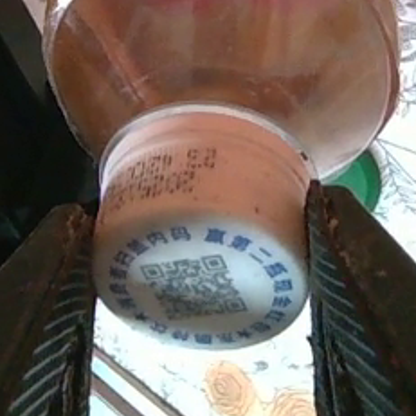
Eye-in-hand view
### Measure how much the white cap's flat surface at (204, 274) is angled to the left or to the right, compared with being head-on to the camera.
Left by 8 degrees.

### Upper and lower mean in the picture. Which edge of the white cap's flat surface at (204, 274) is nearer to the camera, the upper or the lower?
Upper.

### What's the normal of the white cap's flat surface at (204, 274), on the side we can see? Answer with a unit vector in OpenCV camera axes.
(-0.09, 0.71, -0.70)

